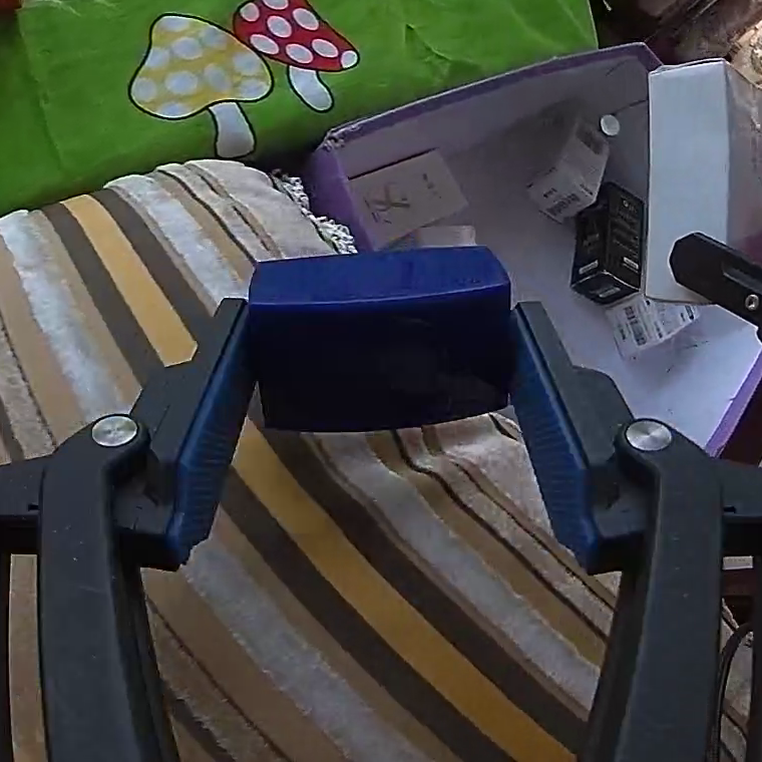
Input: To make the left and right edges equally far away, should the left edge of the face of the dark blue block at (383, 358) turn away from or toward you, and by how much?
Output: turn it 3° away from me
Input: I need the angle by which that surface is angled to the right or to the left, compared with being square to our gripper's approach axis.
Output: 1° right
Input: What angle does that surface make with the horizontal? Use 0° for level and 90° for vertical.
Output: 50°
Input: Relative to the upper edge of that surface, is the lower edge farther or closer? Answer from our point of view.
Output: farther
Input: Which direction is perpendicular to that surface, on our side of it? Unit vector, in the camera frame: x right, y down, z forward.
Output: [0.04, 0.57, -0.82]
